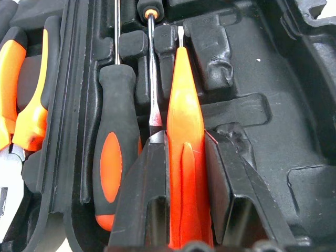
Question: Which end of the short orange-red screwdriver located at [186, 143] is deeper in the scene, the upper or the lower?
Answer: Upper

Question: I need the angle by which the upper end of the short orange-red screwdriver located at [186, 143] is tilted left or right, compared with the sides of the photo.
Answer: 3° left

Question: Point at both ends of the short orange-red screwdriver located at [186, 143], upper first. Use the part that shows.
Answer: [180, 46] and [192, 247]

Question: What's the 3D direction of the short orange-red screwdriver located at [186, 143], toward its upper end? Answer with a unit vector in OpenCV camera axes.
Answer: [-0.03, -0.93, 0.37]

